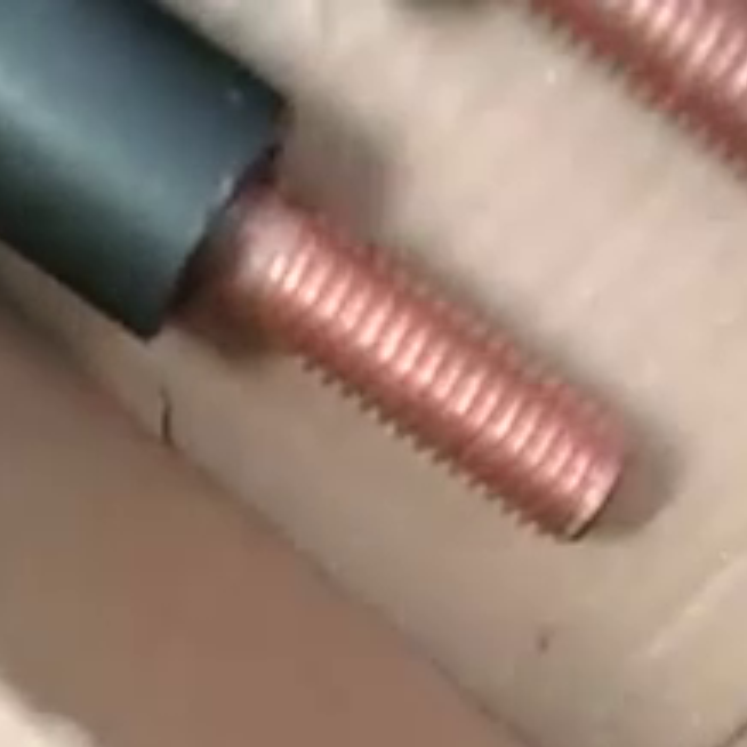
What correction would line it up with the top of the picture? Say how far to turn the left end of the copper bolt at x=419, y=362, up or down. turn it 35° down
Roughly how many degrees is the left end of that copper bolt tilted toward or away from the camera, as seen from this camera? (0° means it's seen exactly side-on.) 7° toward
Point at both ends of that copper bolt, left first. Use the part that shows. x=221, y=221 and x=610, y=496
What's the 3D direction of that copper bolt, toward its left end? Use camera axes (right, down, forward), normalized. (-0.83, -0.55, -0.10)
